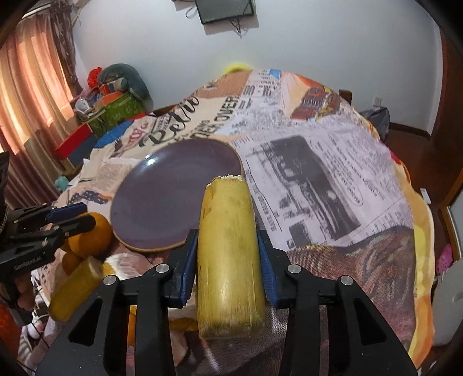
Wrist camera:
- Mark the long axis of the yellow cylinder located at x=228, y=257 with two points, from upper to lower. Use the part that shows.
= x=222, y=176 and x=233, y=337
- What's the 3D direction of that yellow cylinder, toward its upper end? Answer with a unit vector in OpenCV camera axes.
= x=-0.08, y=-0.75, z=0.65
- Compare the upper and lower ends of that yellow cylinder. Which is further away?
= upper
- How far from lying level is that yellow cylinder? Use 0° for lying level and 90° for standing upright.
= 5°
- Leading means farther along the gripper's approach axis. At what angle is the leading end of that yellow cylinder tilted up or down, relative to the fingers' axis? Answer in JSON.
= {"direction": "up", "degrees": 35}
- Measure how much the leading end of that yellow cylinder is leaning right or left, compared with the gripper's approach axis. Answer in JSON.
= {"direction": "left", "degrees": 4}
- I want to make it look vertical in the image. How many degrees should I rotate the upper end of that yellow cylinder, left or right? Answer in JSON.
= {"turn": "right", "degrees": 4}
